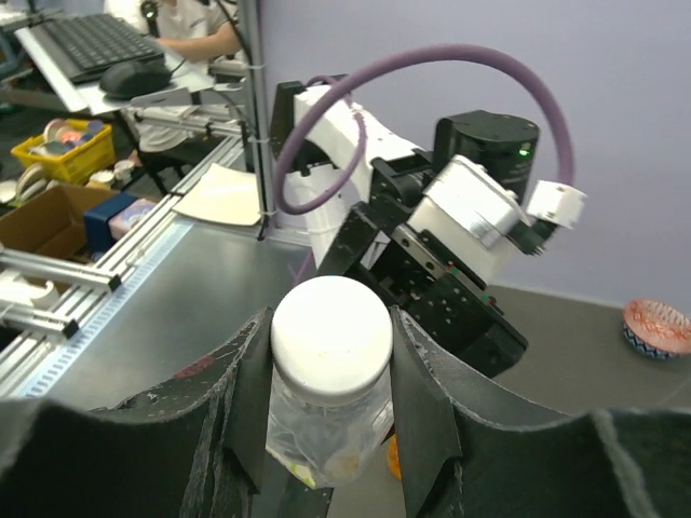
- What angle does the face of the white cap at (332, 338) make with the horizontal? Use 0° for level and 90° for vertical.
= 18°.
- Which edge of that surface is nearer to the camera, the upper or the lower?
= Lower.
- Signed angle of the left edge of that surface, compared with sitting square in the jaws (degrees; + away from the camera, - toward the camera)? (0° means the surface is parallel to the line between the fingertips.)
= -1
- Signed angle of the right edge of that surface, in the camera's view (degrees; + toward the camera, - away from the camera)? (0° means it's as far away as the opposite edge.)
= 0
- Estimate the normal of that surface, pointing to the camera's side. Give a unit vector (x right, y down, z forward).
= [0.04, -0.49, -0.87]
